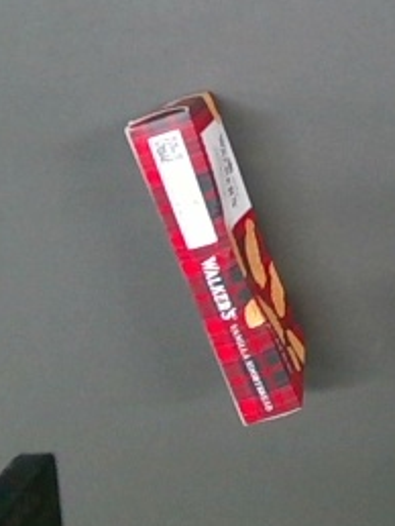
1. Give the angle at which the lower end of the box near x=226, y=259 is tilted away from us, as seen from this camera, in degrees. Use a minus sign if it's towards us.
19
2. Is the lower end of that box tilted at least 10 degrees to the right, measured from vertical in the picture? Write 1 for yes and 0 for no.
1
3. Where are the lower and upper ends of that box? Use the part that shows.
x=287, y=414 and x=165, y=104
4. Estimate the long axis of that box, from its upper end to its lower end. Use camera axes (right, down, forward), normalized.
x=0.36, y=0.88, z=0.30
